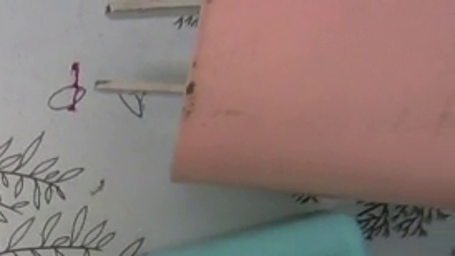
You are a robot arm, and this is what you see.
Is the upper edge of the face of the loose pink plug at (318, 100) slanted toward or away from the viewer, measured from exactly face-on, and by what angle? Away by 4°
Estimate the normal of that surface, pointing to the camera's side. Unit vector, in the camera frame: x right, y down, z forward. (0.01, -0.05, -1.00)
